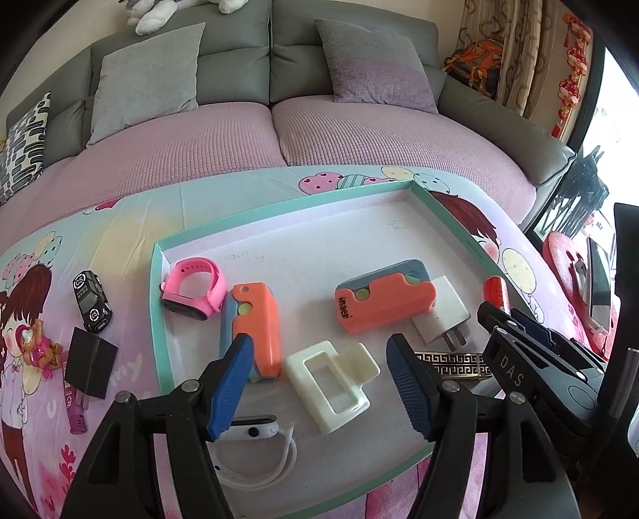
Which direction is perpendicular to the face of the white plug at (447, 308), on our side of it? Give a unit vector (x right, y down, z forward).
[0.11, -0.62, -0.77]

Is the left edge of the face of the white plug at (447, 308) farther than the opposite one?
no

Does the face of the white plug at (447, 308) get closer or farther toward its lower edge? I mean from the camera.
closer

